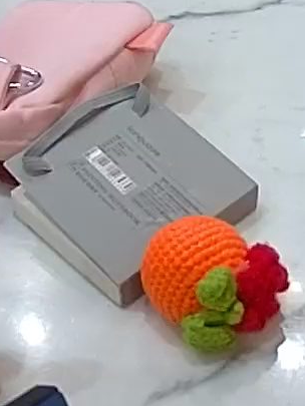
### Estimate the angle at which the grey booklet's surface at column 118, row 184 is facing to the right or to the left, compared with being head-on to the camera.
1° right.

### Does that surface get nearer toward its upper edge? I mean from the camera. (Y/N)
N

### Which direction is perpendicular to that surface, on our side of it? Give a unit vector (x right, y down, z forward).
[0.05, -0.59, -0.80]

